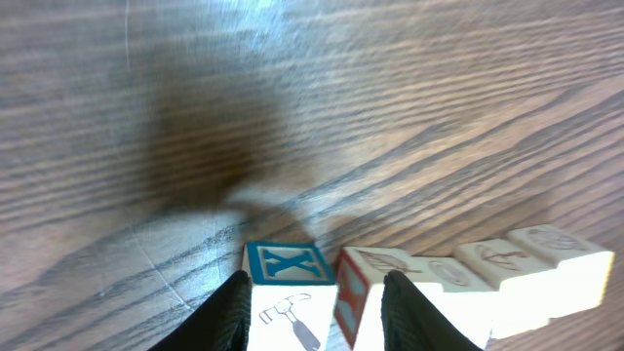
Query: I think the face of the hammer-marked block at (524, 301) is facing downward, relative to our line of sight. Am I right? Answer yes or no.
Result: yes
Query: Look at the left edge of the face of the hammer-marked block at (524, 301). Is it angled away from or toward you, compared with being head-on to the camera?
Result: toward
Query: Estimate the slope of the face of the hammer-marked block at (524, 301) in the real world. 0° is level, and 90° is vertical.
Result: 2 degrees
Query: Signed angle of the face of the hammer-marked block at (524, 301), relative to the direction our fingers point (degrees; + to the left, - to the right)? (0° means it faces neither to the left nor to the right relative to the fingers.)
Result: -14
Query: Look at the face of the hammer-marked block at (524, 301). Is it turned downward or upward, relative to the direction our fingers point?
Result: up
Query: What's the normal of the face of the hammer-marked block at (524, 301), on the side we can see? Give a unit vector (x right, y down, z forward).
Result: x=0.23, y=0.28, z=-0.93
